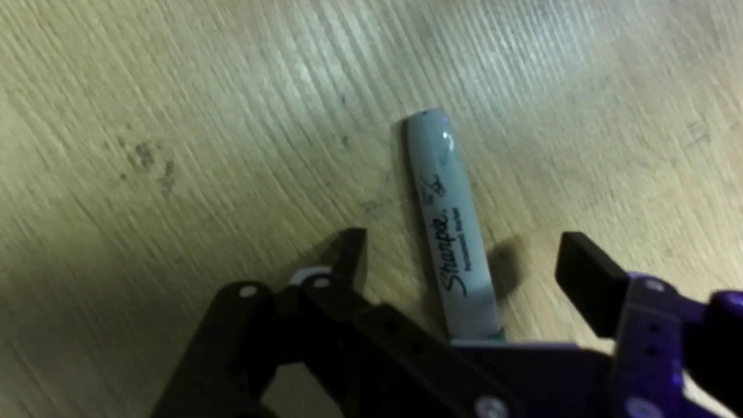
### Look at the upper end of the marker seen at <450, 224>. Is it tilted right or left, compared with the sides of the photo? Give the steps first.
Ends: upper <420, 112>; lower <482, 341>
Result: Left.

